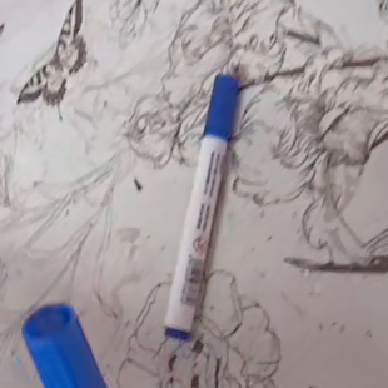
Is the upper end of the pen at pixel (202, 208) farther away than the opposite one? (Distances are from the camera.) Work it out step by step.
Ends: upper (229, 75); lower (176, 340)
Axis, lower to upper (right, down, forward): x=0.20, y=-0.96, z=0.18
Result: Yes.

